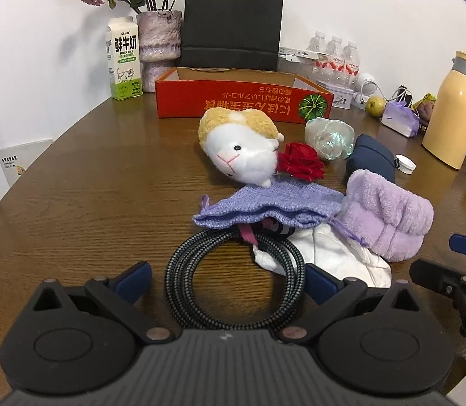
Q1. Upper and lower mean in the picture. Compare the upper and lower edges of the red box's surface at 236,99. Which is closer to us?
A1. upper

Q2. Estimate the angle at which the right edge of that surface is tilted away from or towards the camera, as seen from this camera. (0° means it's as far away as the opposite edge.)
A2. 5° away

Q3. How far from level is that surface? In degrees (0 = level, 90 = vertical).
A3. 88°

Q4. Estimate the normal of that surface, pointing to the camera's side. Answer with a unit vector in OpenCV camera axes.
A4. [0.08, 0.67, -0.74]

